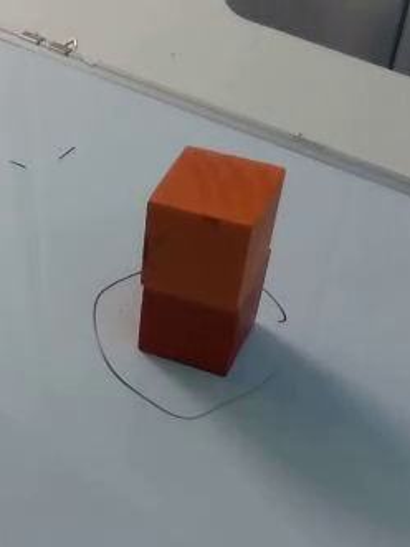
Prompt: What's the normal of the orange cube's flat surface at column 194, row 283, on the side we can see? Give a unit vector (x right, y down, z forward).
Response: (-0.26, 0.62, -0.74)

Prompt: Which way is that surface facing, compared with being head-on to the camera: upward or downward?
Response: down

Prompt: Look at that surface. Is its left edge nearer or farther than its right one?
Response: farther

